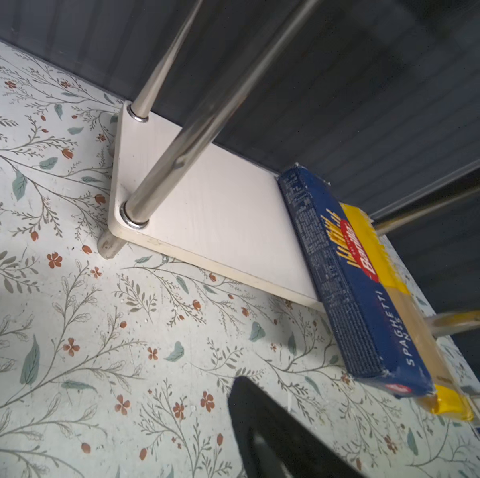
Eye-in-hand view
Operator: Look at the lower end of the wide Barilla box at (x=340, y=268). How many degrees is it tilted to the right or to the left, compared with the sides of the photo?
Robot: 26 deg right.
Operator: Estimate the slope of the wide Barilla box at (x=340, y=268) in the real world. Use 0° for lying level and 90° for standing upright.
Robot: 2 deg.
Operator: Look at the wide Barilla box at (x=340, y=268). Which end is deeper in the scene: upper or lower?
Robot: Upper.
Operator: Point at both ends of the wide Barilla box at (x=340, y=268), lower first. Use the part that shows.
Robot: (x=404, y=396) and (x=290, y=168)
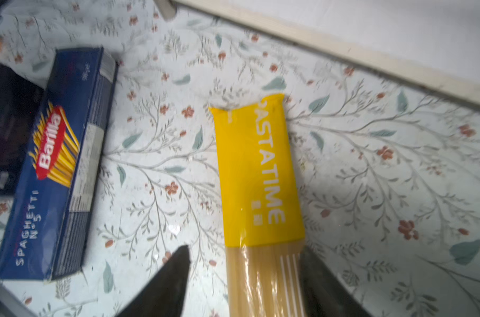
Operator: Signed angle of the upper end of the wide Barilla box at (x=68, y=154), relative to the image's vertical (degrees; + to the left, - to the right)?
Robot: -11
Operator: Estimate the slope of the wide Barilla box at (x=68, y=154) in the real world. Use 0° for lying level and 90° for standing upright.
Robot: 0 deg.
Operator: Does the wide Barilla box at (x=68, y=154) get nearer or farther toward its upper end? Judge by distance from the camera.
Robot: Farther.
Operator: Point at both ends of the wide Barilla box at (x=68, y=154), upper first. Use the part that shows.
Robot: (x=90, y=42) and (x=44, y=281)
